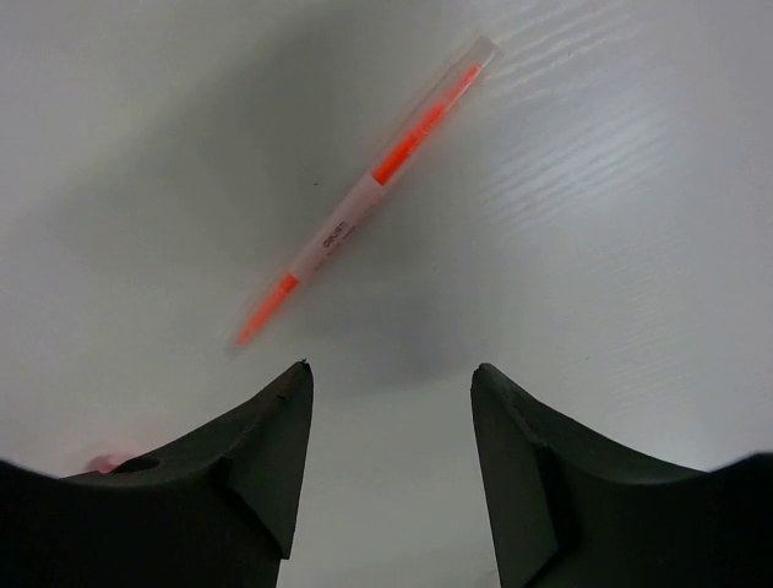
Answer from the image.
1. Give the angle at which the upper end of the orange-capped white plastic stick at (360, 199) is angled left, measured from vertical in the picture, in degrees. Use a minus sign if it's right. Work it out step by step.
Ends: upper (491, 41); lower (239, 345)
Result: -40
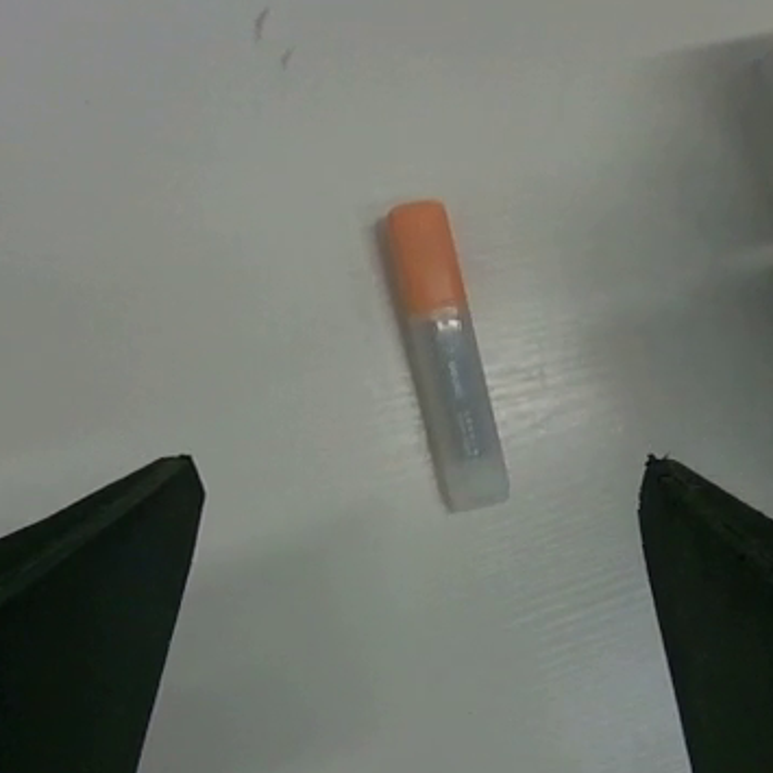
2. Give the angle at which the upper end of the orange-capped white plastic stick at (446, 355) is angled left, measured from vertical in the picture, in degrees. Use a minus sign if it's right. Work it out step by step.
Ends: upper (415, 202); lower (477, 507)
Result: 11
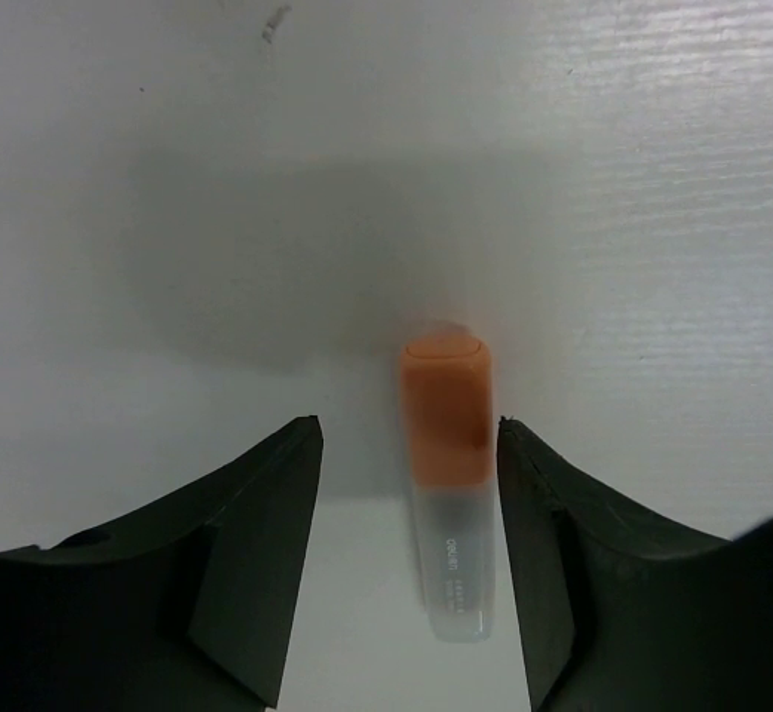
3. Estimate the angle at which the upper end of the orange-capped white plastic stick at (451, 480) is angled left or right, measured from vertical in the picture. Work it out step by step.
Ends: upper (446, 333); lower (456, 642)
Result: left by 2°
